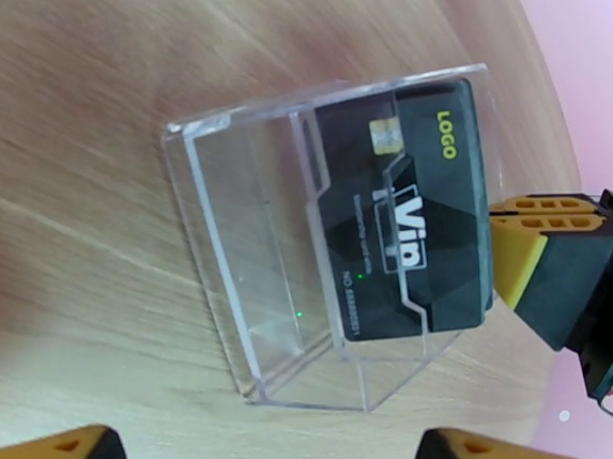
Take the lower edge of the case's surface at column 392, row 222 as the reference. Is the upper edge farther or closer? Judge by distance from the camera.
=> Closer.
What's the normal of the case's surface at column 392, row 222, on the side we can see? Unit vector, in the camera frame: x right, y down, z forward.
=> (-0.17, 0.33, -0.93)
